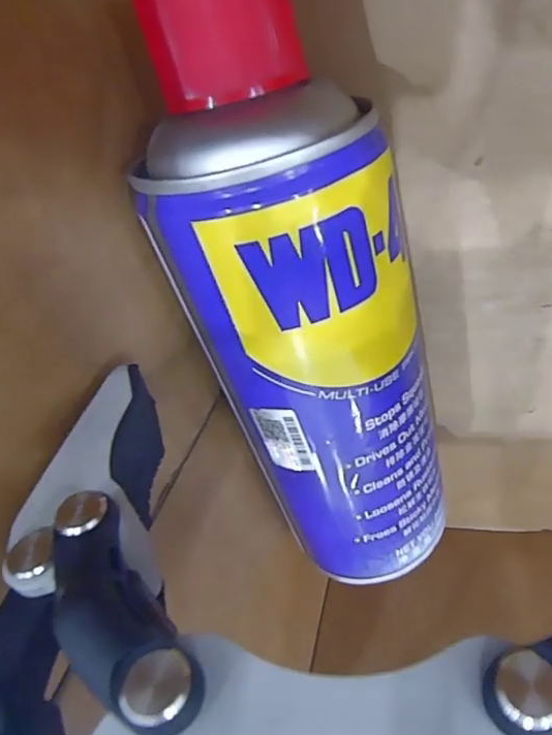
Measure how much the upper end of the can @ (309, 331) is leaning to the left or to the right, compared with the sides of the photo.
to the left by 17°
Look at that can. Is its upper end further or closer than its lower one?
closer
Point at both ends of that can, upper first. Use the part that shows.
(226, 67) and (387, 579)
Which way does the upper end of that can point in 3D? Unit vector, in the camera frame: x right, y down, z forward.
(-0.30, -0.79, -0.54)
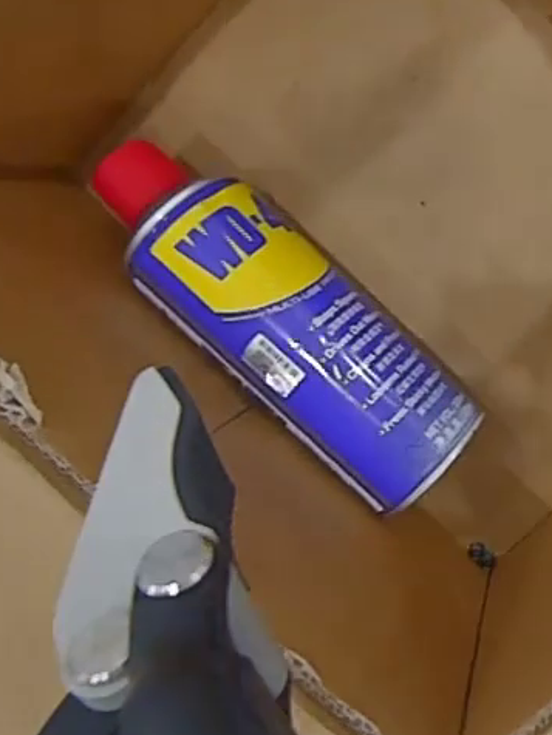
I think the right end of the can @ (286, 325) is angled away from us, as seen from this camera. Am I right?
no
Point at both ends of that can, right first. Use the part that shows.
(439, 477) and (114, 152)
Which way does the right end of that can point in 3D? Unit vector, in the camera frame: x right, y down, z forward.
(0.68, 0.72, -0.14)
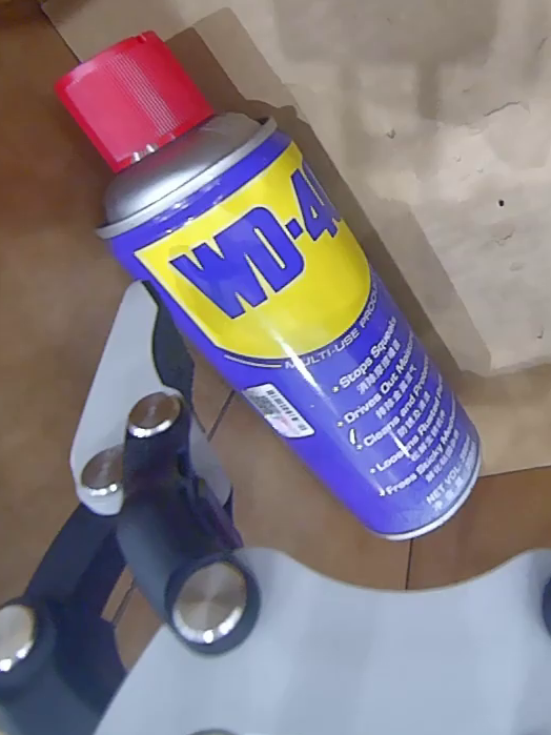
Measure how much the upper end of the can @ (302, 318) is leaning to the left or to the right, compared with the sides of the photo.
to the left by 37°
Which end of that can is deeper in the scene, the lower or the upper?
the lower end
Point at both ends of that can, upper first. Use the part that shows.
(147, 112) and (452, 514)
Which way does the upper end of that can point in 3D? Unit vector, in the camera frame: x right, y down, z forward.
(-0.57, -0.69, -0.44)
